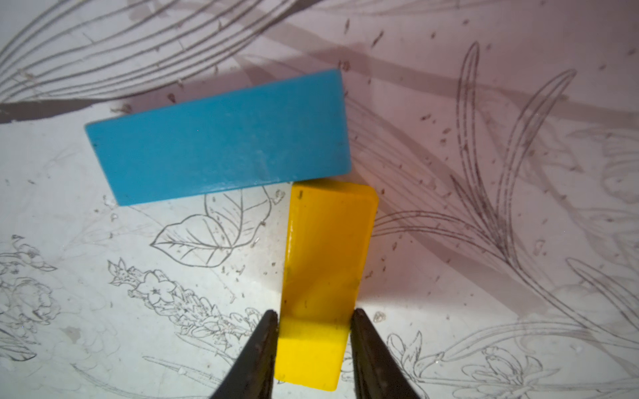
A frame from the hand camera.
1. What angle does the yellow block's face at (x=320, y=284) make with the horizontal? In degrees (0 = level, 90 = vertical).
2 deg
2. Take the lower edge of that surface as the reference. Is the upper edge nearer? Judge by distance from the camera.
yes
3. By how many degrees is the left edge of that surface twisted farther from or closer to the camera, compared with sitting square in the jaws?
farther by 3 deg
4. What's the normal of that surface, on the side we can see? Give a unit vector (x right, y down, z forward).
x=-0.04, y=0.31, z=-0.95
